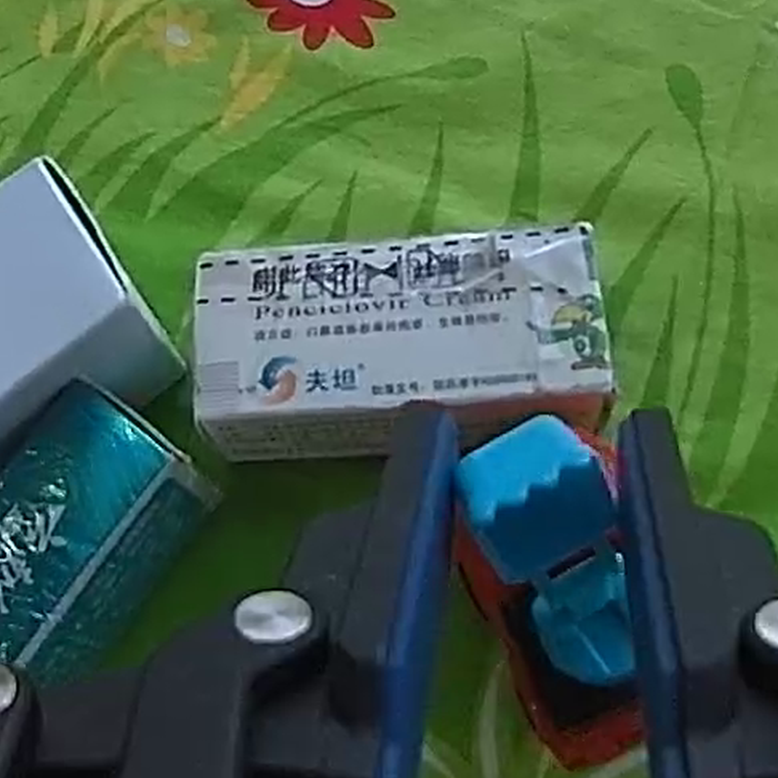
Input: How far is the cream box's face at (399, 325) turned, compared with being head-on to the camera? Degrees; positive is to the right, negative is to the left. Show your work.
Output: Normal (right, down, forward): (-0.07, -0.32, -0.94)
Result: -4
